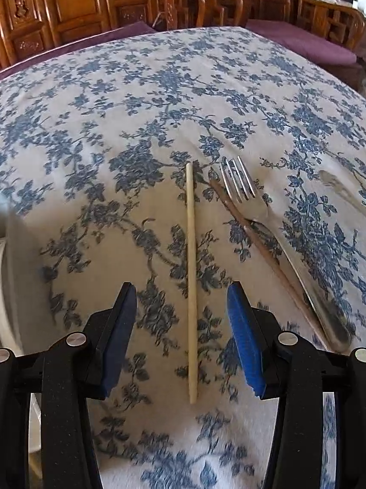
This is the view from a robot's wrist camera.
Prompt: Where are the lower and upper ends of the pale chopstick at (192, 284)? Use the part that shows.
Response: (193, 404) and (189, 162)

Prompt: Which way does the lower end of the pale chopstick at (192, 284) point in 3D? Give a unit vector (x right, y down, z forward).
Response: [0.00, 0.87, -0.49]

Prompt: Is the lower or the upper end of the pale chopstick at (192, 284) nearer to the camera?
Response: the lower end

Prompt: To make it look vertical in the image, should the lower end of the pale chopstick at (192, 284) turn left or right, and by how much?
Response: turn it 1° left

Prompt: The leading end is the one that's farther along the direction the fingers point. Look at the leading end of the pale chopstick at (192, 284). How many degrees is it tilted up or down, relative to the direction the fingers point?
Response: 41° up

